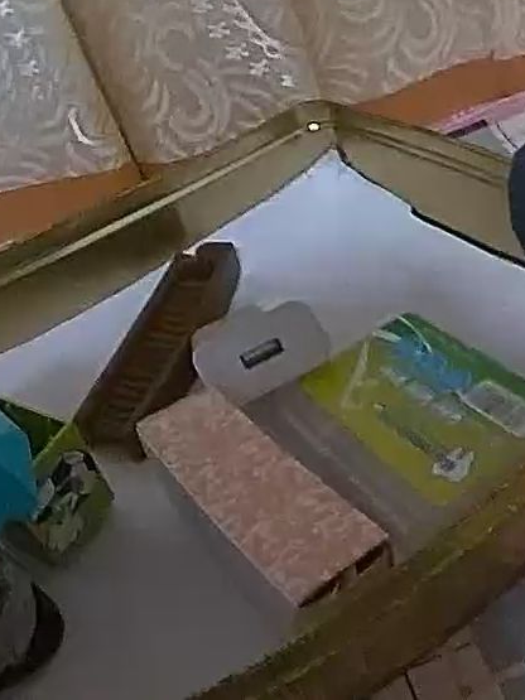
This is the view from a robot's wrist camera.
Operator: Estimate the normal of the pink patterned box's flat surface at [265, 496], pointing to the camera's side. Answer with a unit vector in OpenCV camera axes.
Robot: [-0.27, -0.72, -0.64]
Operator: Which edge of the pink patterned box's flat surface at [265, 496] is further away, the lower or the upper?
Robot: upper
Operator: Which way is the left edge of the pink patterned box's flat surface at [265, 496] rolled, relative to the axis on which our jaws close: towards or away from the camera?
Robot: away
